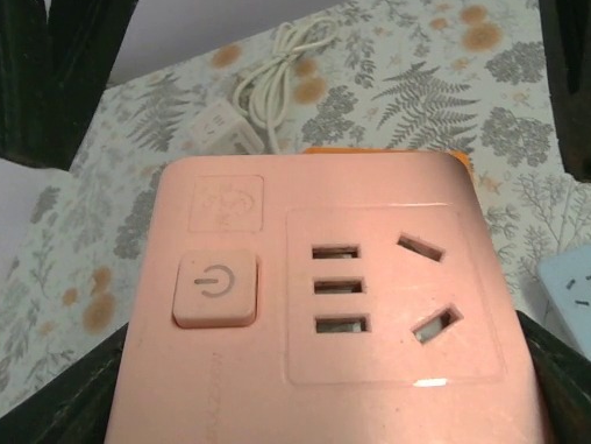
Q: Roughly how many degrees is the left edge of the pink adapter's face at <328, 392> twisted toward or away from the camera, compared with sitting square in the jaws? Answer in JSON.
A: {"direction": "toward", "degrees": 3}
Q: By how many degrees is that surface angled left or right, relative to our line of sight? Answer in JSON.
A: {"direction": "right", "degrees": 3}
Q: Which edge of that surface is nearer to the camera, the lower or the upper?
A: Lower
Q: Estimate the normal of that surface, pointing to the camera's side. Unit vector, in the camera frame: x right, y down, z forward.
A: [-0.01, -0.61, -0.80]
